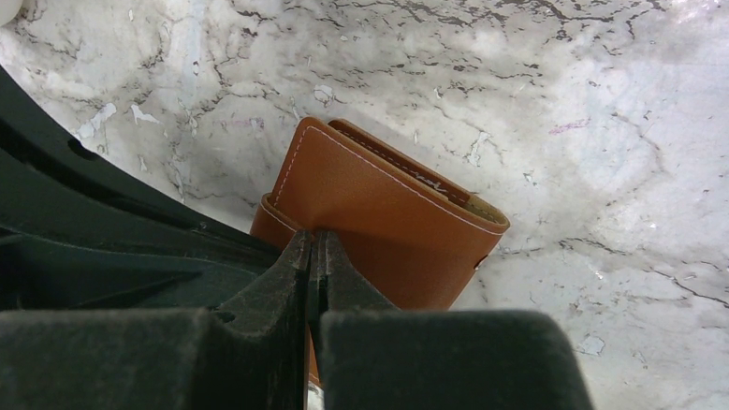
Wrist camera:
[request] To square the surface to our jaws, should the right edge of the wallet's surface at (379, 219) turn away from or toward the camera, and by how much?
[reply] Turn it 25 degrees away from the camera
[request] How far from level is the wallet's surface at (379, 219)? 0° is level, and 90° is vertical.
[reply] 0 degrees
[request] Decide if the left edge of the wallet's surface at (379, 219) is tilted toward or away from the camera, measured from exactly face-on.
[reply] Away
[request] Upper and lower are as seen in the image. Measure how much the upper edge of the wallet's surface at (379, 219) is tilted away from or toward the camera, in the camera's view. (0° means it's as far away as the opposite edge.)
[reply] 23 degrees toward
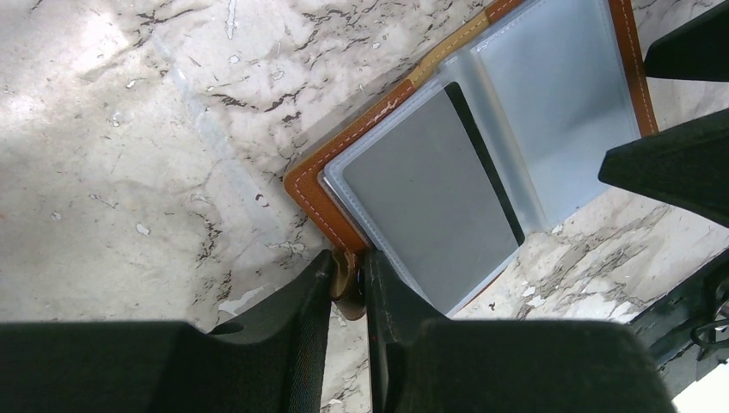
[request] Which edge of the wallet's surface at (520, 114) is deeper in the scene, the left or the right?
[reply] Right
